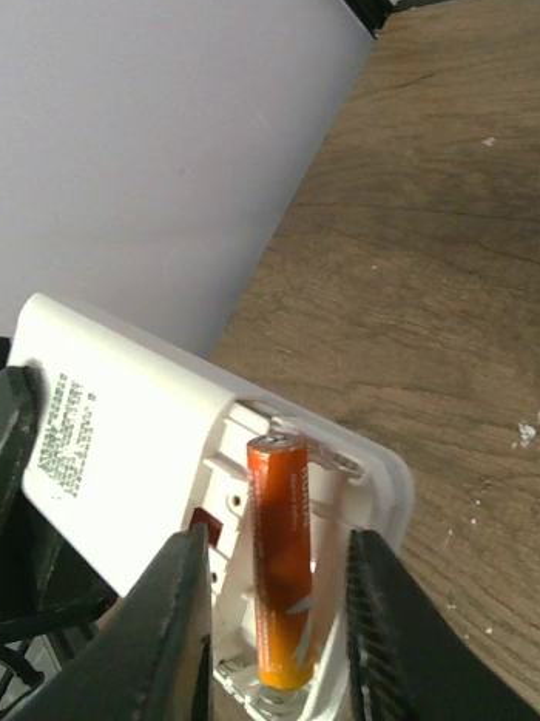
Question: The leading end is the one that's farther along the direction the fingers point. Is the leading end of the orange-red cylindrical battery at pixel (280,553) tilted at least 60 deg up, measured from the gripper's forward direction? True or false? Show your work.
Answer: Ends: upper (277,432); lower (284,689)
Axis, lower to upper (right, down, forward): x=-0.03, y=-0.99, z=-0.16
Fingers: x=0.05, y=-0.44, z=0.90
Result: True.

